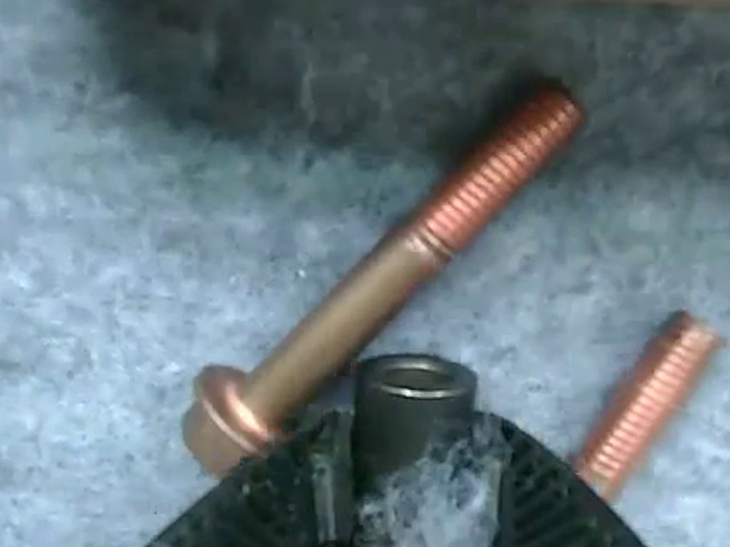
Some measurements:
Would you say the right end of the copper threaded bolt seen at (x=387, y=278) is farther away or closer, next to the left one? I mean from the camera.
Closer
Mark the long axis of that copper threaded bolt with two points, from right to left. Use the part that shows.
(x=576, y=102) and (x=195, y=457)
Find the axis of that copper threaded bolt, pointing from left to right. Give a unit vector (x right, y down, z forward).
[0.71, -0.67, -0.19]
